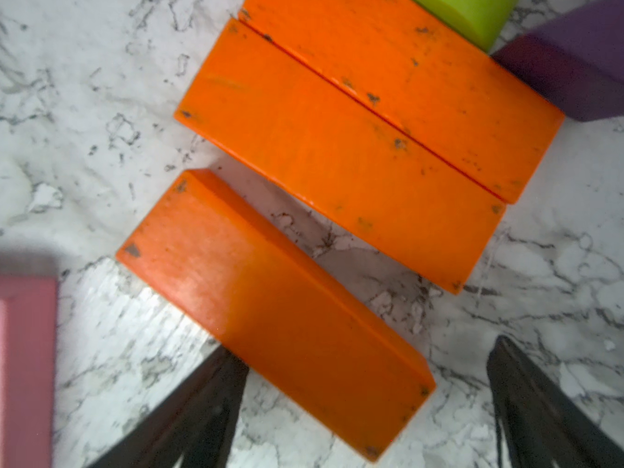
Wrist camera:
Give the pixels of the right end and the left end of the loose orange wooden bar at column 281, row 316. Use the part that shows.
column 415, row 431 and column 149, row 201
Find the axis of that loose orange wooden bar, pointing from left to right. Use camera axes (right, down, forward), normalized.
[0.76, 0.65, 0.04]
